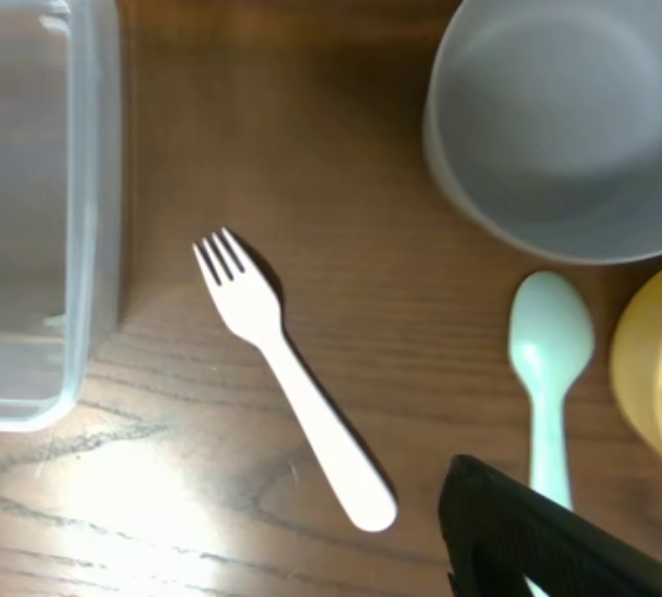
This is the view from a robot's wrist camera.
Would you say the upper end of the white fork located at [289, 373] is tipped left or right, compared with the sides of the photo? Left
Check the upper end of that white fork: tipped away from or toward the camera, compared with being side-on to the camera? Toward the camera
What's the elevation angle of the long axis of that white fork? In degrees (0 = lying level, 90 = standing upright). 1 degree
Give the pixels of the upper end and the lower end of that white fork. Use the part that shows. [207, 236] and [383, 529]
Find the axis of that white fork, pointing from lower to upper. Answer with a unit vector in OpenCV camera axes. [-0.49, -0.85, -0.18]
